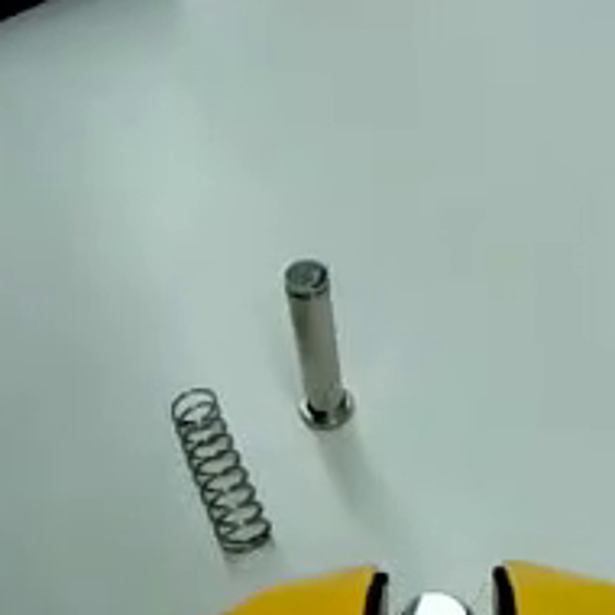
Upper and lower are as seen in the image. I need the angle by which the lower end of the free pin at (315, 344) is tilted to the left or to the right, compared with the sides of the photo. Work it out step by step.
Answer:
Ends: lower (328, 429); upper (304, 259)
Result: 8° to the right
